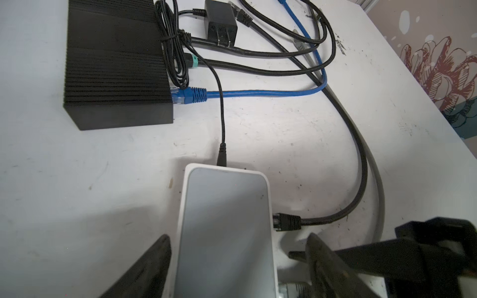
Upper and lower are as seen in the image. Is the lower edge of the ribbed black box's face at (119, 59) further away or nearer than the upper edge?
nearer
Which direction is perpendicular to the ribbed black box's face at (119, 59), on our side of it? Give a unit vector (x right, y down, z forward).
[0.37, -0.41, -0.83]
